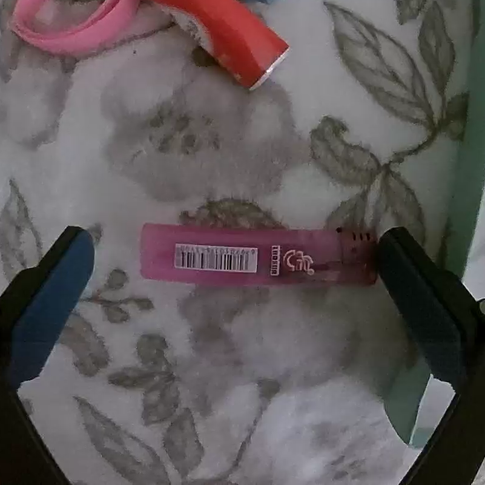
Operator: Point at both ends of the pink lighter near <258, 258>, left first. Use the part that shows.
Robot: <139, 251> and <376, 257>
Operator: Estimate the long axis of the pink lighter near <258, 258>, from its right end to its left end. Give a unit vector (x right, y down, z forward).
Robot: [-1.00, -0.03, 0.07]
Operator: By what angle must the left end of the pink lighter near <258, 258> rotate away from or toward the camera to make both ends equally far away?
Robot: turn it toward the camera by 2 deg
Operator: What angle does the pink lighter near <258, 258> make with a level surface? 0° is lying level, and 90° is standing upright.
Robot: 0 deg
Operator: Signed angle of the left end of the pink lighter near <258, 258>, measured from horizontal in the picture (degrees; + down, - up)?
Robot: -1
